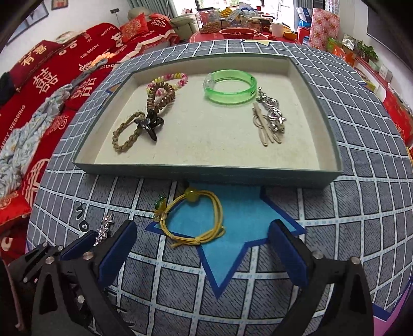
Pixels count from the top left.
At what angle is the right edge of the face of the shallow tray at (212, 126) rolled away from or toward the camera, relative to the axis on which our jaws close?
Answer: Toward the camera by 11 deg
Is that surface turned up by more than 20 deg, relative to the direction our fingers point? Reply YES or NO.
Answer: YES
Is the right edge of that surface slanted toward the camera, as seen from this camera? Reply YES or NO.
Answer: YES
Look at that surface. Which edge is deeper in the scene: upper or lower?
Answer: The upper edge
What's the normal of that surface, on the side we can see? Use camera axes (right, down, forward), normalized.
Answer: x=-0.17, y=-0.47, z=-0.87
